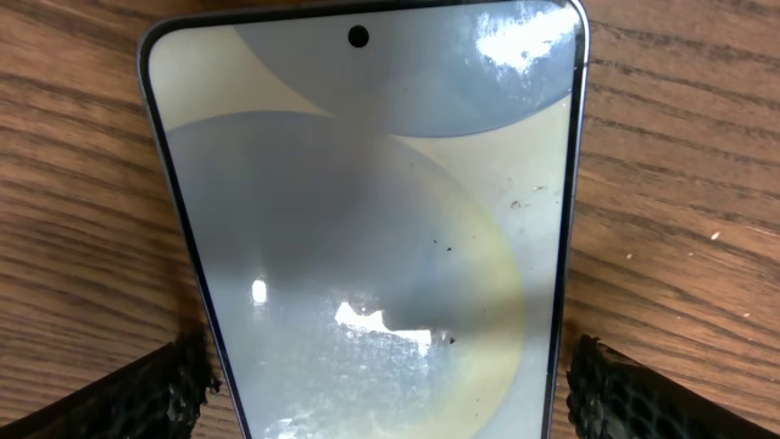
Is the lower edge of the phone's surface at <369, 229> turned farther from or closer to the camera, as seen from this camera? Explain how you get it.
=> Normal (right, down, forward): (0.03, 0.36, -0.93)
Result: Farther from the camera
